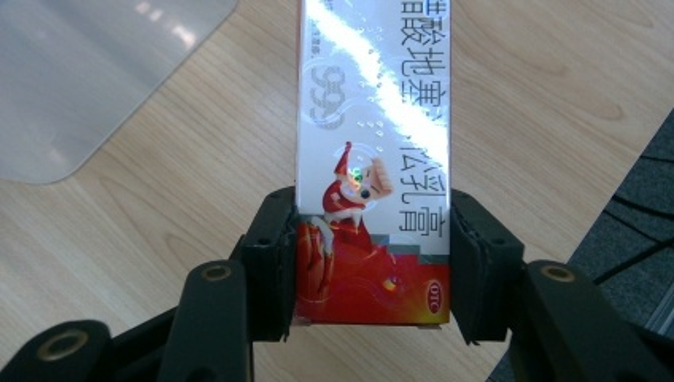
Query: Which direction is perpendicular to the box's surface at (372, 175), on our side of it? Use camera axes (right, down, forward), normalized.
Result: (-0.04, -0.06, -1.00)
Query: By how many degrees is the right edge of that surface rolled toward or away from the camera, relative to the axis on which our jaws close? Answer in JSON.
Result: {"direction": "toward", "degrees": 3}
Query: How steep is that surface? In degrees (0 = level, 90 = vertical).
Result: 7°
